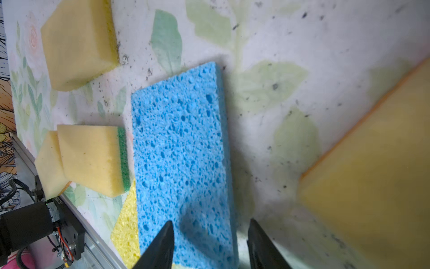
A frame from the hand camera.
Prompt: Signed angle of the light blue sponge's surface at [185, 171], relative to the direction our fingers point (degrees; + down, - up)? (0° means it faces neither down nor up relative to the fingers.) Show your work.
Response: Normal (right, down, forward): x=-0.40, y=-0.05, z=-0.91
Fingers: x=-0.03, y=-0.41, z=0.91
Result: -27

